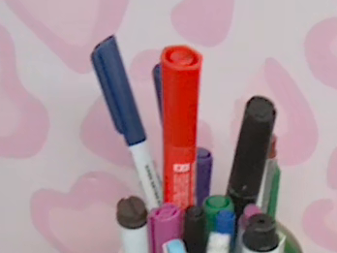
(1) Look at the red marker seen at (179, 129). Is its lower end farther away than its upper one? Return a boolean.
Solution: True
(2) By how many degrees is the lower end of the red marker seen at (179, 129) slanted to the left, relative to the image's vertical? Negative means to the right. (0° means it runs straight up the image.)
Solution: 0
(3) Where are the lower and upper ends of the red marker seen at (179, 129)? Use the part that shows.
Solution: (179, 207) and (179, 44)
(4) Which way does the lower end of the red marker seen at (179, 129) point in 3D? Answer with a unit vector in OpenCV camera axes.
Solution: x=-0.02, y=0.87, z=0.49
